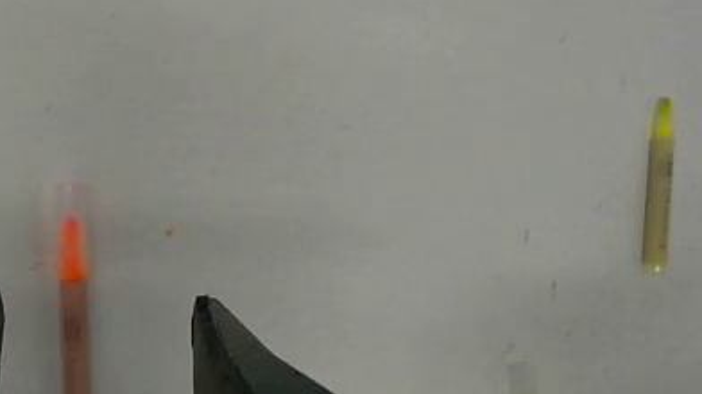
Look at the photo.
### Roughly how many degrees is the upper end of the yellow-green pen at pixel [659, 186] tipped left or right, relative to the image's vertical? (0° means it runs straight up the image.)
Right by 4°

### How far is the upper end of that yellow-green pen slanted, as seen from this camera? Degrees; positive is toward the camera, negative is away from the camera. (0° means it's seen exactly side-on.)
-7

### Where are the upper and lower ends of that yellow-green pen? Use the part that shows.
[664, 99] and [653, 271]

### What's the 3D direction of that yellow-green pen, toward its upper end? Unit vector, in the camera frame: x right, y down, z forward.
(0.07, -0.99, 0.10)

